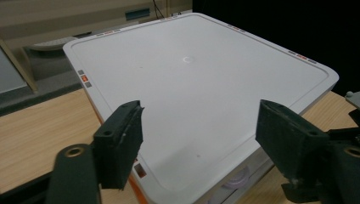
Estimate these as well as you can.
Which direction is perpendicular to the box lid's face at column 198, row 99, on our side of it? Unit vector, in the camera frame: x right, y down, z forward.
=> [0.02, -0.72, -0.69]
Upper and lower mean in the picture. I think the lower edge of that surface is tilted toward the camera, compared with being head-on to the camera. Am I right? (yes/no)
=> yes
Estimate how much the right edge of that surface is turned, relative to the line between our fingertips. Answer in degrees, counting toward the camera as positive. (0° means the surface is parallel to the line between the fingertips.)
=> -1
